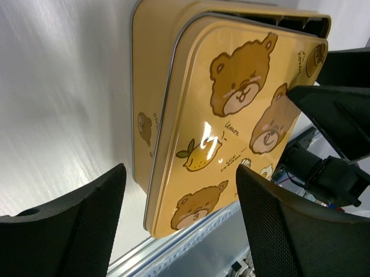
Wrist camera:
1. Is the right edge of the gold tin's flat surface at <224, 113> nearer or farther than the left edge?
Farther
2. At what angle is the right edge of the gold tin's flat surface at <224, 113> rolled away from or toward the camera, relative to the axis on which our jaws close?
Away from the camera by 36 degrees
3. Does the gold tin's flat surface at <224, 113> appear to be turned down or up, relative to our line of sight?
Down
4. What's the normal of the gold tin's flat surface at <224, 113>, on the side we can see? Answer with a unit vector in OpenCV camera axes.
x=0.59, y=0.53, z=-0.61
